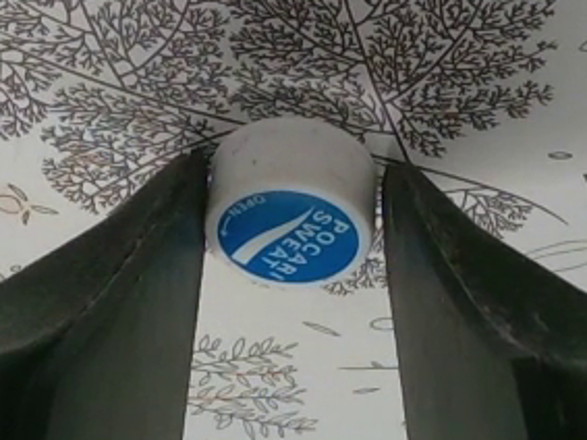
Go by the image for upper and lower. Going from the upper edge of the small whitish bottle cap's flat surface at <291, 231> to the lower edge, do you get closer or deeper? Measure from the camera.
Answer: deeper
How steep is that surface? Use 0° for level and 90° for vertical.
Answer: 2°
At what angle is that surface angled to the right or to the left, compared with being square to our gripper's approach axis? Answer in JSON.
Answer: {"direction": "left", "degrees": 3}
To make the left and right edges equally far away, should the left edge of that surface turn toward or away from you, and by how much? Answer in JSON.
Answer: {"turn": "toward", "degrees": 6}
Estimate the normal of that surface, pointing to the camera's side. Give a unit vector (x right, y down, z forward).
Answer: x=-0.06, y=0.77, z=-0.64
